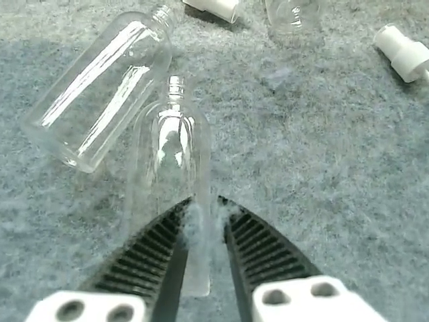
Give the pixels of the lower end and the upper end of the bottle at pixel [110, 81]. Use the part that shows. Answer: [53, 156] and [167, 6]
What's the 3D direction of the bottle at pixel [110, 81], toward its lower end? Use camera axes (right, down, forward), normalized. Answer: x=-0.42, y=0.82, z=-0.37
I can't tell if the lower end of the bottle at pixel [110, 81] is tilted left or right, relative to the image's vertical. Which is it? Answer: Left.
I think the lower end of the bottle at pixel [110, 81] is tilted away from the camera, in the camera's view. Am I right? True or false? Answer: False.
